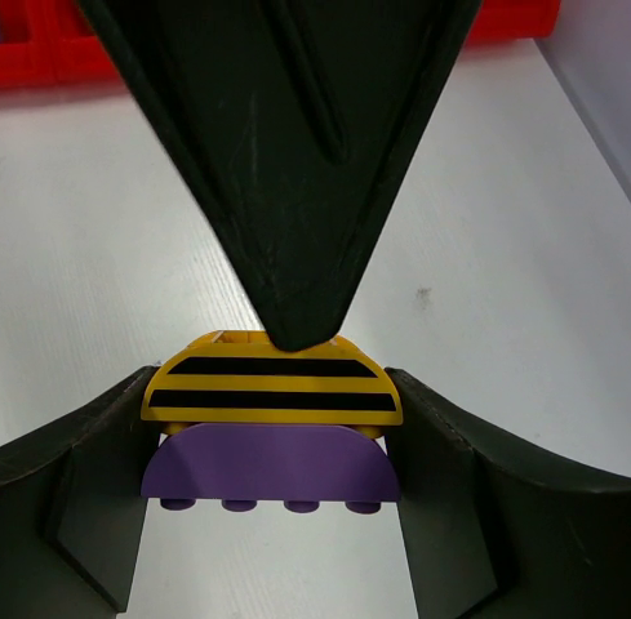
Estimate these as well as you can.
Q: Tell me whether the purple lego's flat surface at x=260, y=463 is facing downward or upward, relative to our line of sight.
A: down
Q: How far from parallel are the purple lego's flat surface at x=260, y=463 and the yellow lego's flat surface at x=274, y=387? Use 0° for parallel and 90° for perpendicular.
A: 13°
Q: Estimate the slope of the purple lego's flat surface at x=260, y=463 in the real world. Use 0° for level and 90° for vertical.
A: 28°
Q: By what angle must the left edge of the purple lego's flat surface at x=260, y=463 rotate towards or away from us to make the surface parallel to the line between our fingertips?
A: turn it towards us by 1°
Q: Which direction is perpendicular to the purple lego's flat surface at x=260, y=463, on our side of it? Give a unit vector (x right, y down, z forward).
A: x=0.06, y=0.12, z=-0.99
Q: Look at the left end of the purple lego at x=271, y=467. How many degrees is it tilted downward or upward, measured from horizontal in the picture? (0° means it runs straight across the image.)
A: up by 1°
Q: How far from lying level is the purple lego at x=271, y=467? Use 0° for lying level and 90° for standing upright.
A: 13°
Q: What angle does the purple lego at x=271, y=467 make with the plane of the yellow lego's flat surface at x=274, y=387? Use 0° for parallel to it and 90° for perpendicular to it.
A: 1°
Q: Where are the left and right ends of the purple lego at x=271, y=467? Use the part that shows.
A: x=144, y=465 and x=398, y=468
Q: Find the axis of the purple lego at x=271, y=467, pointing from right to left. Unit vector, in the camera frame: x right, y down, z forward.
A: x=-1.00, y=0.00, z=-0.04
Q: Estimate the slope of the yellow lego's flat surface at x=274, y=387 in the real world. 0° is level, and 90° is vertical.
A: 18°
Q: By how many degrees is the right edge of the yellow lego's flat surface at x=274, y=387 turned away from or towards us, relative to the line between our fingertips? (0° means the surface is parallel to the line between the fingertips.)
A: towards by 1°
